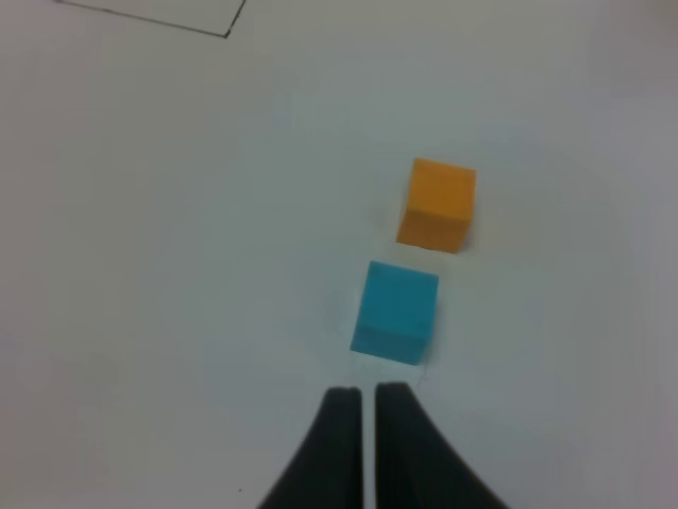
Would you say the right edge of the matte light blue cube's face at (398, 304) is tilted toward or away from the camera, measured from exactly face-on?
away from the camera
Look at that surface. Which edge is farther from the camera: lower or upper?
the upper edge
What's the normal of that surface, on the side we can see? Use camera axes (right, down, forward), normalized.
[0.11, -0.45, -0.89]
